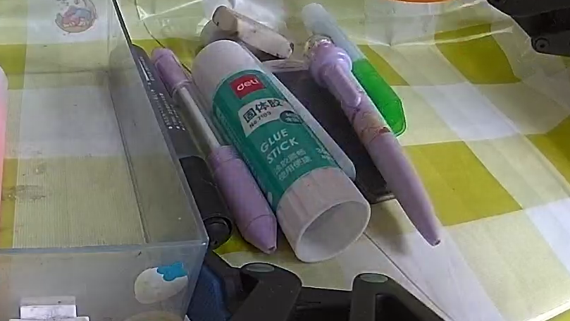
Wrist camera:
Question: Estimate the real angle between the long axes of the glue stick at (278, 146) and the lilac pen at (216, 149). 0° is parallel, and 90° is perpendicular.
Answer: 2°.

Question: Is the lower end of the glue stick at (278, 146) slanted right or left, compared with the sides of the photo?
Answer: Right.

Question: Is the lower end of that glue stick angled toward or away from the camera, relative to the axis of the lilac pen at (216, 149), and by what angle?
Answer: Away from the camera by 2°.

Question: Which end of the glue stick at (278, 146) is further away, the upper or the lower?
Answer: The upper end.

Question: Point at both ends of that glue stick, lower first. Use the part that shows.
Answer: (345, 249) and (206, 46)

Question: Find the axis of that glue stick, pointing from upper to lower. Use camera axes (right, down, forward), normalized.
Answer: x=0.45, y=0.64, z=-0.63

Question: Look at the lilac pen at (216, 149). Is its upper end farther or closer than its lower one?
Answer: Farther.

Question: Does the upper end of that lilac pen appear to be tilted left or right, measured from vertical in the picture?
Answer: Left.

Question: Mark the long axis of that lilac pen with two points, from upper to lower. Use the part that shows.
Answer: (157, 48) and (271, 252)

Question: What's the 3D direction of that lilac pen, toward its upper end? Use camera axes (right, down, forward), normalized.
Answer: x=-0.44, y=-0.62, z=0.66

